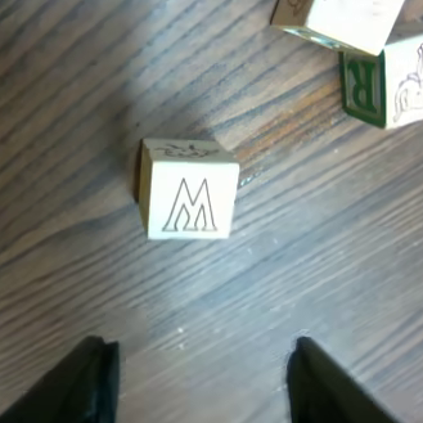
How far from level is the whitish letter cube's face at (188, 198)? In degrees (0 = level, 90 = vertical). 2°
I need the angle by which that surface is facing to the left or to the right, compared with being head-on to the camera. 11° right
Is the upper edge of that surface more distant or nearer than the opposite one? Nearer
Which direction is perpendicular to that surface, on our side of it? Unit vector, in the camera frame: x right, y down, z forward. [0.23, 0.39, -0.89]
